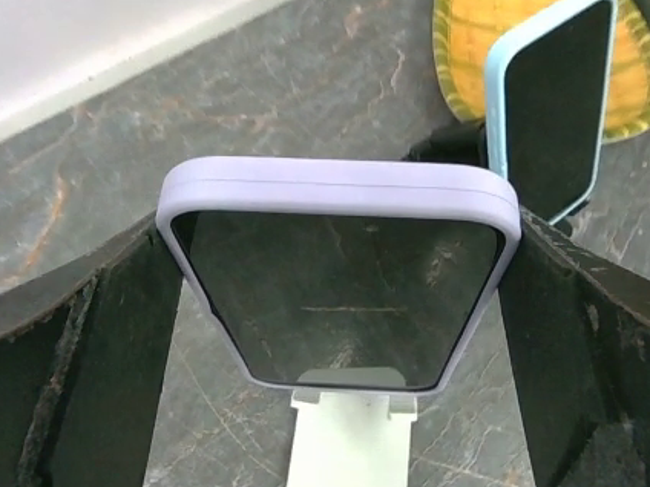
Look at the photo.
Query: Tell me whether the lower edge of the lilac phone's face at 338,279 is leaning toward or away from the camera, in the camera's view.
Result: Away.
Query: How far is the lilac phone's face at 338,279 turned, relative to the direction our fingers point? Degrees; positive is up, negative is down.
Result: -4
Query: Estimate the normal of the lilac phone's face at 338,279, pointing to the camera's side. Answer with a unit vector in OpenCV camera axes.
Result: (-0.06, 0.90, -0.44)
